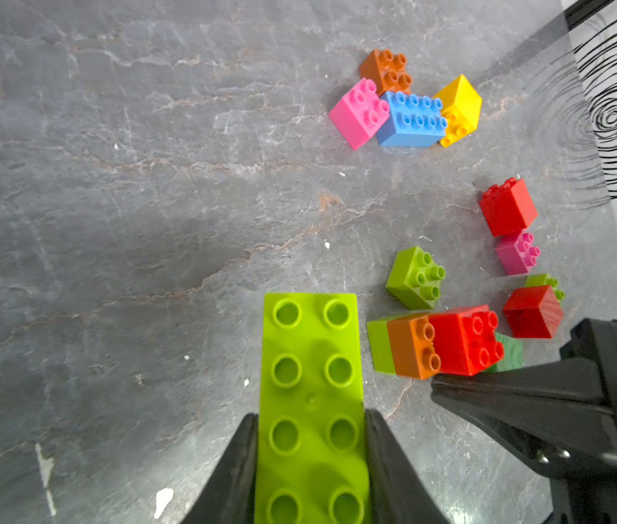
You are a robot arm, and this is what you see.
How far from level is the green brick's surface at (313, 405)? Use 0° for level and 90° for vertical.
26 degrees.
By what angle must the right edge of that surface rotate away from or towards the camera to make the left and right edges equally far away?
Turn it 7 degrees towards the camera.
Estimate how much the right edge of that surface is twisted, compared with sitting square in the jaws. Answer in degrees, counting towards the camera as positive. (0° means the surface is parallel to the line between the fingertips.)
-6
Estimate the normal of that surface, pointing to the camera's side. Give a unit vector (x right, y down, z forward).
x=0.11, y=-0.39, z=-0.92
